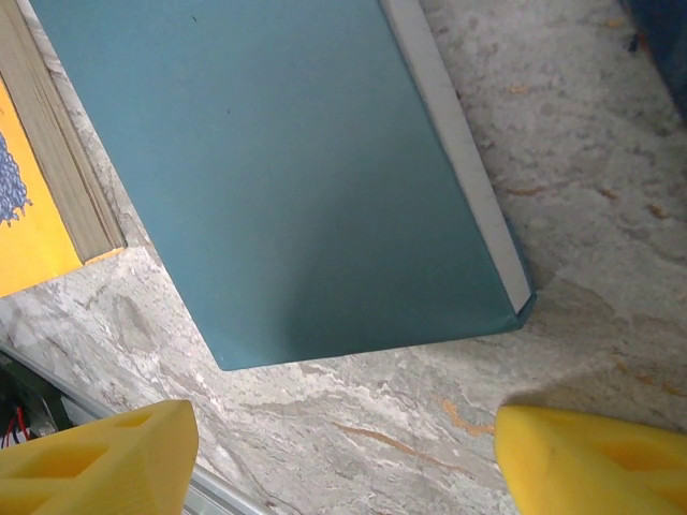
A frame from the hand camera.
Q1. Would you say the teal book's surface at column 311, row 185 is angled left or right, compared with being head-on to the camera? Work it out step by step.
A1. Normal (right, down, forward): (-0.54, 0.37, -0.76)
Result: Left.

